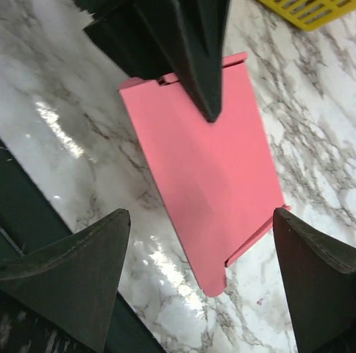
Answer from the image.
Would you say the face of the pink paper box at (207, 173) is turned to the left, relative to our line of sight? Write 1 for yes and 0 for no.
0
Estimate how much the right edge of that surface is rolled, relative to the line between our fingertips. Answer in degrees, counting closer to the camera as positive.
-42
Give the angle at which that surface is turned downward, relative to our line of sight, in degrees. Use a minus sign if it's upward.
0
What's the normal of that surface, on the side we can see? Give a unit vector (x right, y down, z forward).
(0.57, 0.00, -0.82)
